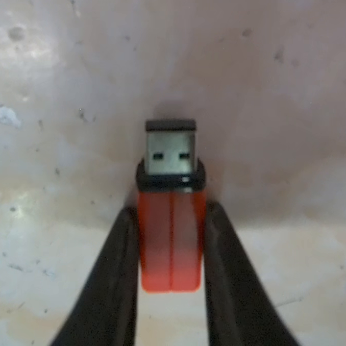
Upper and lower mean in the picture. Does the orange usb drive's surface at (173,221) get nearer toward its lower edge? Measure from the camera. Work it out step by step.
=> Normal (right, down, forward): [0.09, 0.54, -0.84]
Result: No
